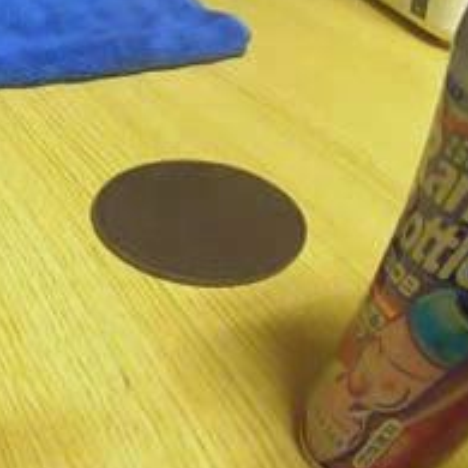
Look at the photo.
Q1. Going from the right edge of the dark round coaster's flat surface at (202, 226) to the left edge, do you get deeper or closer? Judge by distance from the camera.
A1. closer

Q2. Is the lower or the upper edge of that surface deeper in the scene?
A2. upper

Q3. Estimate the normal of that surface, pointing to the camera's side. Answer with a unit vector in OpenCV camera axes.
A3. [0.19, -0.78, -0.60]

